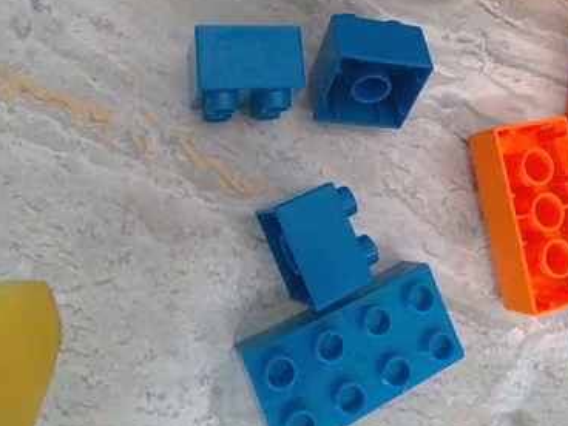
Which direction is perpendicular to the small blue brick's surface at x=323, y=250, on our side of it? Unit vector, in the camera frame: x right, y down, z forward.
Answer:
[0.19, -0.03, -0.98]
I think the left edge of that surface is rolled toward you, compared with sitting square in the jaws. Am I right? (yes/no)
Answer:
Yes
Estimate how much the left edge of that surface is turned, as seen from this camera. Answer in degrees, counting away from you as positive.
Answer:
-15
